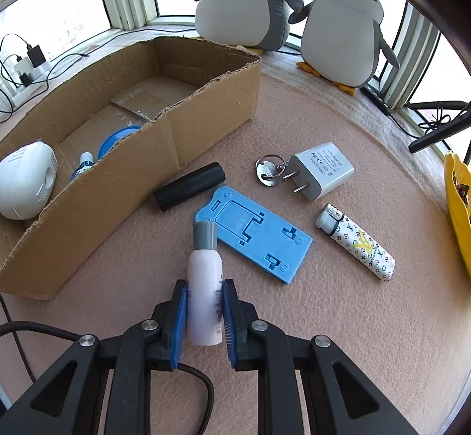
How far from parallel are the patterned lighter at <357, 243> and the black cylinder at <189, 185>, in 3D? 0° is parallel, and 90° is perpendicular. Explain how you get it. Ends: right <391, 277>; left <320, 212>
Axis, left to right (right, down, forward): x=0.79, y=0.58, z=-0.19
Other ends: right <222, 169>; left <157, 202>
Other axis, left to right: x=0.84, y=-0.47, z=0.28
Result: 70°
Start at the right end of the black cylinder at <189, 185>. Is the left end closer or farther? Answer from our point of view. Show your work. Ends: left <157, 202>; right <222, 169>
Axis, right to left (right, down, forward): x=-0.84, y=0.47, z=-0.28
Result: closer
